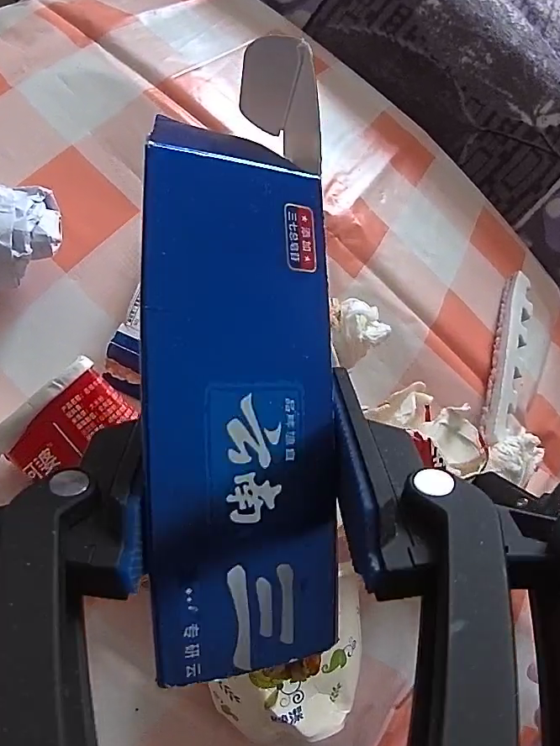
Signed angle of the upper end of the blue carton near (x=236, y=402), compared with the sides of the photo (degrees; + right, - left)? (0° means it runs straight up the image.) -1
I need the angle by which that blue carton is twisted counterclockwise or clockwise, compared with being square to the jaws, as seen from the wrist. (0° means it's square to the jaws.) counterclockwise by 2 degrees
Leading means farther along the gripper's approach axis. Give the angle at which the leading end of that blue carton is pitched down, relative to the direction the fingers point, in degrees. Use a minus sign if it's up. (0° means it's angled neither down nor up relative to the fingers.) -60
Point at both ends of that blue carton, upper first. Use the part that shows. (x=231, y=114) and (x=244, y=685)
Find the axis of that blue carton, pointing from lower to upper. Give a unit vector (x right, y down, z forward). x=-0.03, y=-1.00, z=0.04
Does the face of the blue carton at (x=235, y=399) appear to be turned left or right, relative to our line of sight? right
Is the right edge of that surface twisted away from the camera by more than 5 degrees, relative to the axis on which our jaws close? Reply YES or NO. YES
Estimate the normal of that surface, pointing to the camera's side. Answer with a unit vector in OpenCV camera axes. x=0.46, y=-0.05, z=-0.89
